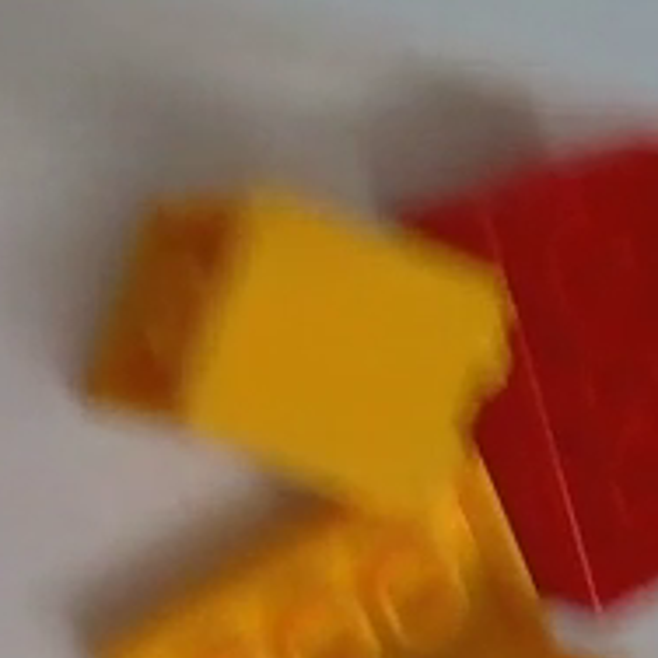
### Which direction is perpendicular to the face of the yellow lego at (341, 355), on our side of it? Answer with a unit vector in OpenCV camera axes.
x=0.53, y=0.05, z=-0.85

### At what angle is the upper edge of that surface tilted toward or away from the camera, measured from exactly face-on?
toward by 5 degrees

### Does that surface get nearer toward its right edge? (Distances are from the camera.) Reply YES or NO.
NO

